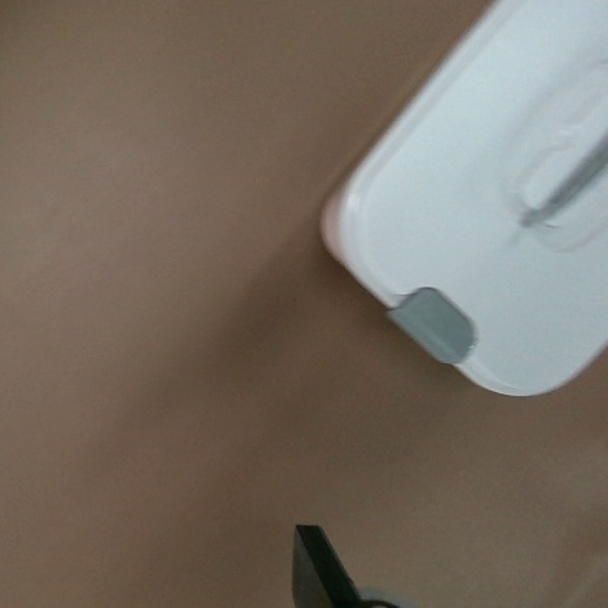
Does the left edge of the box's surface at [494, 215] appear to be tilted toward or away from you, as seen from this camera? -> Toward
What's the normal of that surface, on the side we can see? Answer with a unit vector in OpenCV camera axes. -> [0.32, 0.14, -0.94]
